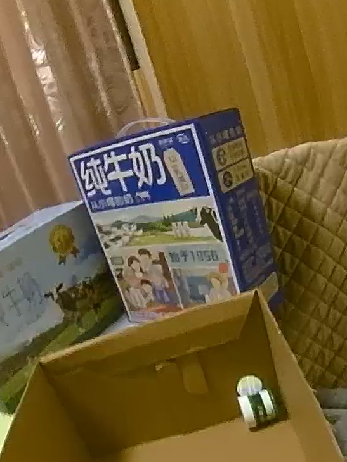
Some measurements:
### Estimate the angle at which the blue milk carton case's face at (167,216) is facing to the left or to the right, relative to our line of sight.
38 degrees to the left

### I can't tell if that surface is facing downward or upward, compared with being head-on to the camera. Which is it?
downward

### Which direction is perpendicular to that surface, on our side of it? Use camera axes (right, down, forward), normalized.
(-0.57, 0.38, -0.73)

